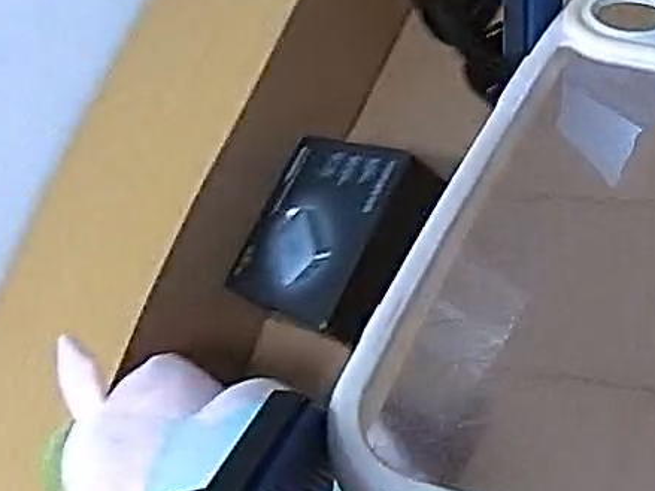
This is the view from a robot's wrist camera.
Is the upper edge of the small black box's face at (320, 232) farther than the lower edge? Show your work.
Normal (right, down, forward): x=-0.65, y=-0.46, z=-0.61
Result: Yes
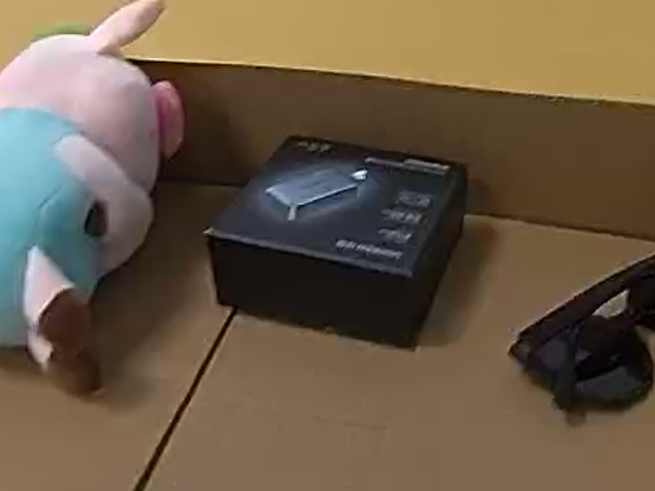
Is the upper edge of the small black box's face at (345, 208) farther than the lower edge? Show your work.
Normal (right, down, forward): x=-0.03, y=-0.80, z=-0.60
Result: Yes
